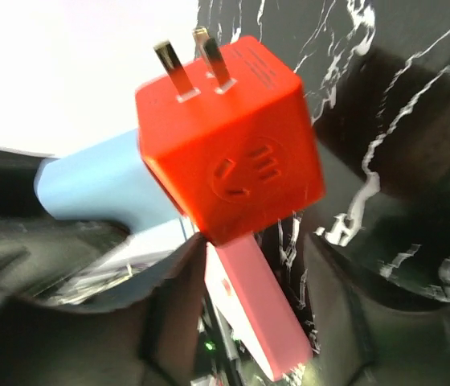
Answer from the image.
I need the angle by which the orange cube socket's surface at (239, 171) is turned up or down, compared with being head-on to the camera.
down by 34 degrees

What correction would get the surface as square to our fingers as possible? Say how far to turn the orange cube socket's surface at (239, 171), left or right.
turn it left by 16 degrees

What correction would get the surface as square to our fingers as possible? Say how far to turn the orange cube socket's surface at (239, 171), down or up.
turn it down by 10 degrees

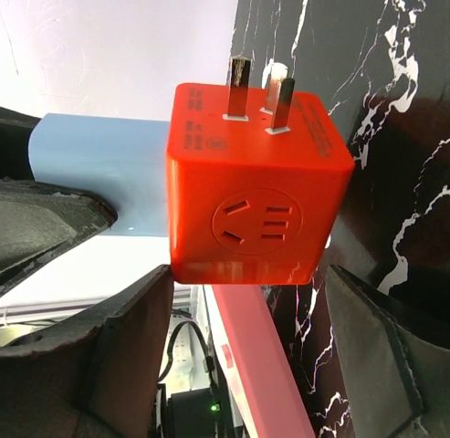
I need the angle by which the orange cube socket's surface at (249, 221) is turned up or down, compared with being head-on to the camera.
down by 41 degrees

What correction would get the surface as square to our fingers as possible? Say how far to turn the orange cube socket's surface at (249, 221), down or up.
turn it down by 9 degrees

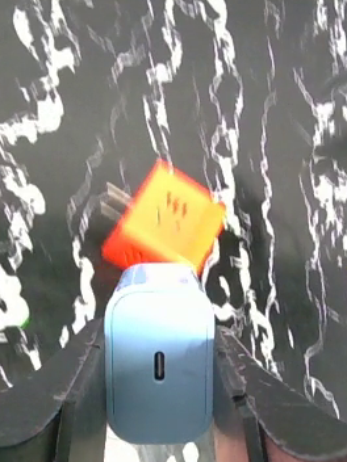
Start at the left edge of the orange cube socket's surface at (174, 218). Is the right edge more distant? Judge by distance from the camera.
yes

